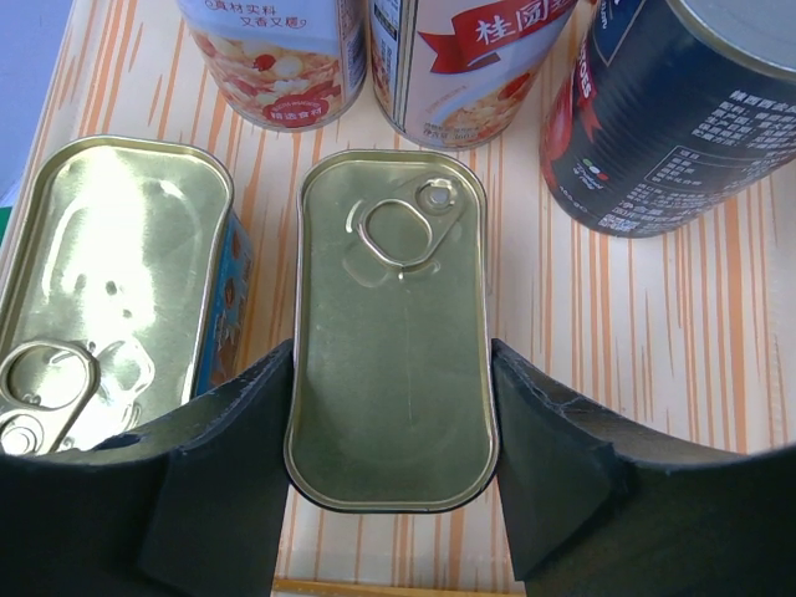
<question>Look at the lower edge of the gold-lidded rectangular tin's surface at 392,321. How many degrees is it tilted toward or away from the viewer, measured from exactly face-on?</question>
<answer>Toward by 12 deg.</answer>
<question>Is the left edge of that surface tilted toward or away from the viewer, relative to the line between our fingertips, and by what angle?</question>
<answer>Toward by 1 deg.</answer>
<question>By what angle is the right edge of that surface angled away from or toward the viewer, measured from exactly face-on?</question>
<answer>0 deg.</answer>
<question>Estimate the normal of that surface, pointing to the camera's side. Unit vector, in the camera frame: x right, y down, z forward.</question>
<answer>x=0.02, y=-0.25, z=-0.97</answer>
